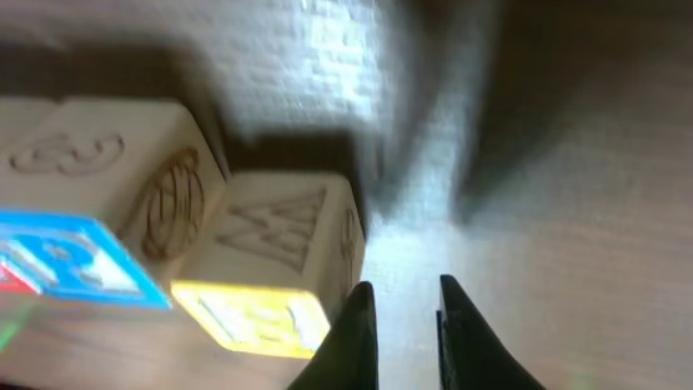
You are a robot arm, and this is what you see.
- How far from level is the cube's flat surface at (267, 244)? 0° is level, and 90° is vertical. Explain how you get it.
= Normal (right, down, forward): x=-0.15, y=-0.63, z=-0.76
Up: x=-0.21, y=0.75, z=-0.63
Result: 88 degrees
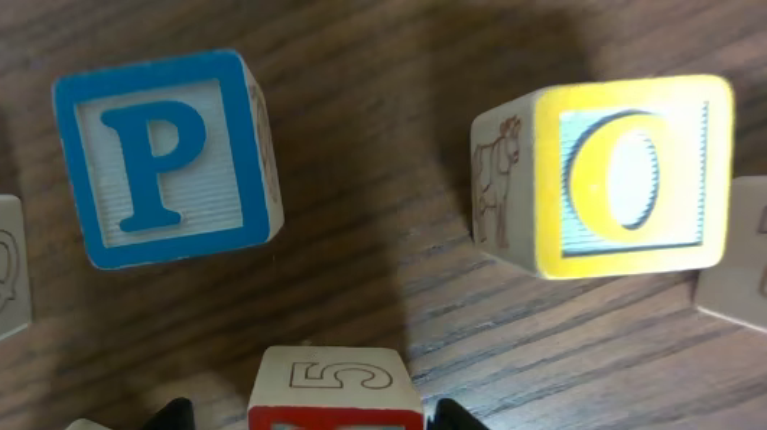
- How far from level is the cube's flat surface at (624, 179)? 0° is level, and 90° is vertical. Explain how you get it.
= Normal (right, down, forward): x=0.15, y=0.08, z=-0.99
Up: x=0.14, y=0.06, z=-0.99
Result: 1 degree
